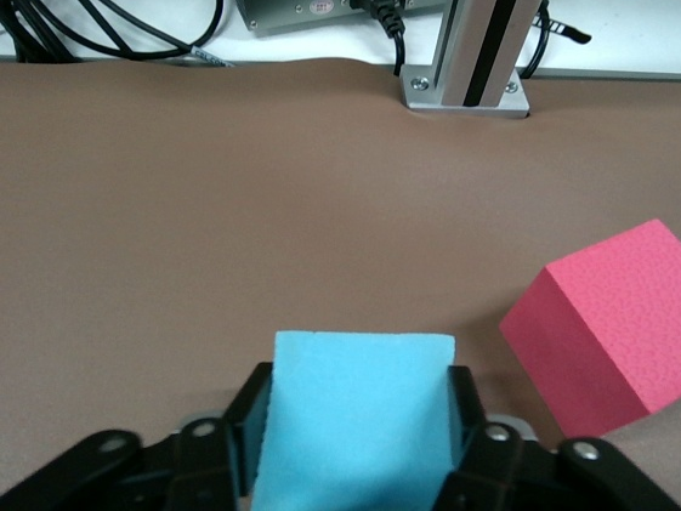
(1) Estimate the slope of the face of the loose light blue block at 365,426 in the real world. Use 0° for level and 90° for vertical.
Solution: 4°
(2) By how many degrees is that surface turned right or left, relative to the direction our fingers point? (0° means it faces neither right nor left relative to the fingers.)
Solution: right by 7°
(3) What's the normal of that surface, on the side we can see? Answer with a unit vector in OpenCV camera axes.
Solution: (-0.02, -0.45, -0.89)
